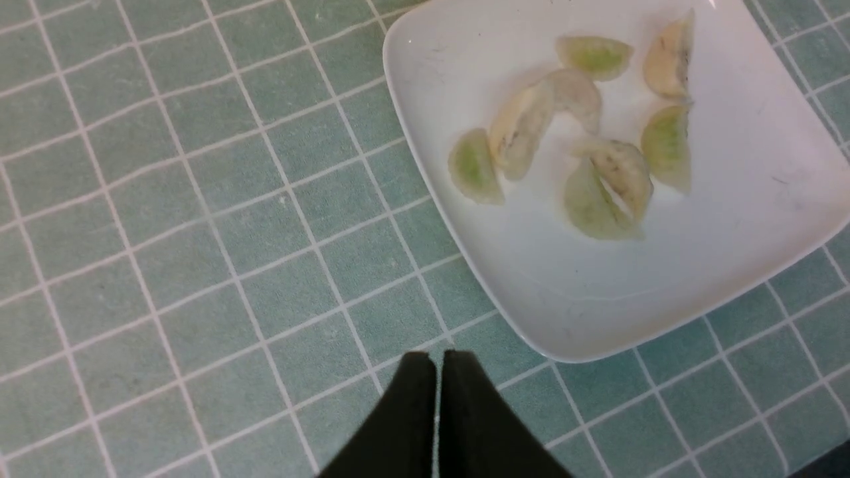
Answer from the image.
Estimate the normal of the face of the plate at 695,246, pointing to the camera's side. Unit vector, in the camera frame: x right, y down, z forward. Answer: [0.09, -0.23, -0.97]
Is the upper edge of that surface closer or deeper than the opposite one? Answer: deeper
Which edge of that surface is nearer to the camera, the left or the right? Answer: left
